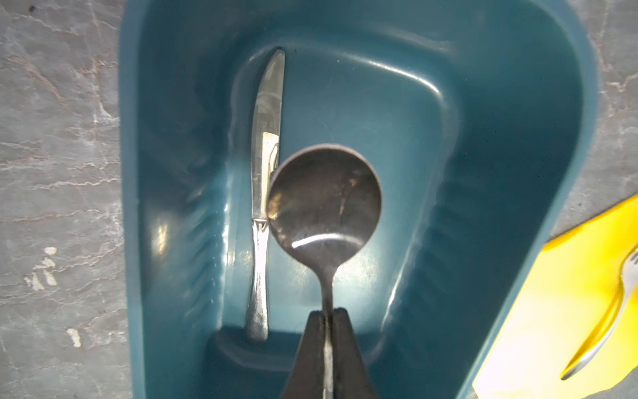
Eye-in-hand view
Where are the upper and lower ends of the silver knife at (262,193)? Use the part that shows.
(269,46) and (255,341)

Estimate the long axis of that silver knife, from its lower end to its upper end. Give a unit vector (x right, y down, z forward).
[0.12, -0.95, -0.30]

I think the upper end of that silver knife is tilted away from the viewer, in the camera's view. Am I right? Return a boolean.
false

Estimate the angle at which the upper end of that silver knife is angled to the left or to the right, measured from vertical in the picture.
right by 3°

